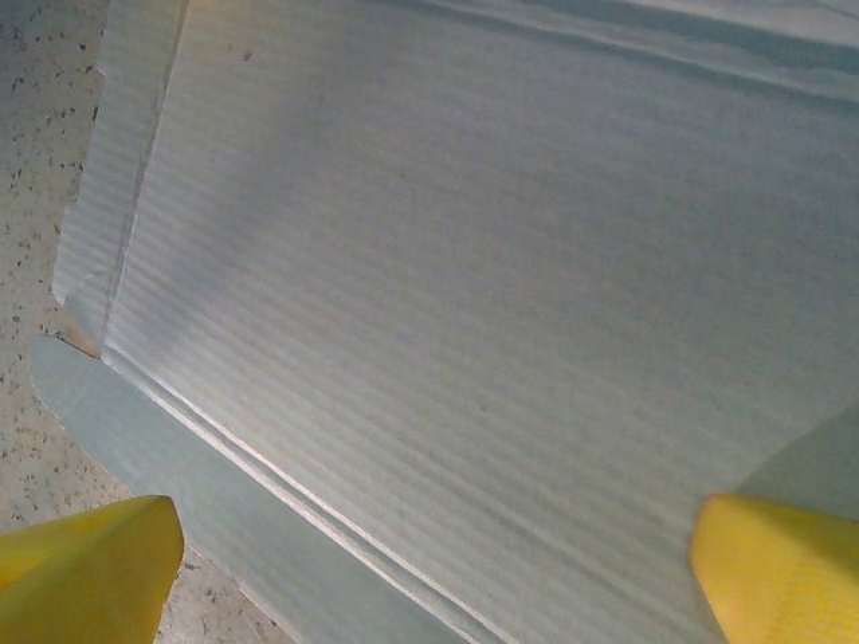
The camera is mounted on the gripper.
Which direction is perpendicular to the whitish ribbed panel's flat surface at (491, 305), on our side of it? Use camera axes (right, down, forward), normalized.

x=-0.44, y=0.03, z=-0.90

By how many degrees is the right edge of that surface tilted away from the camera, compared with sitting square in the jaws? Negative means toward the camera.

-25

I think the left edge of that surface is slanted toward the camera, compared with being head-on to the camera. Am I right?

no

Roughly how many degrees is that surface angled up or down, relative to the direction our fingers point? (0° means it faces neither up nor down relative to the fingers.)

24° up

